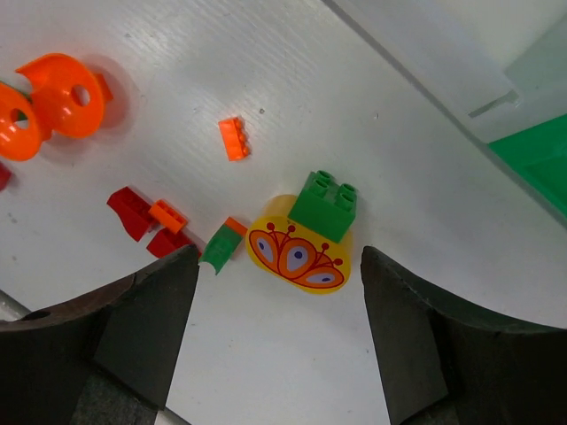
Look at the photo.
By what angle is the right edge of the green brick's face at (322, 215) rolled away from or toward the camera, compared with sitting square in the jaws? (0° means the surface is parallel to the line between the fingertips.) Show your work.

Normal (right, down, forward): x=-0.21, y=0.35, z=-0.91
Line between the fingertips: x=1.00, y=0.00, z=-0.03
Result: 10° toward the camera

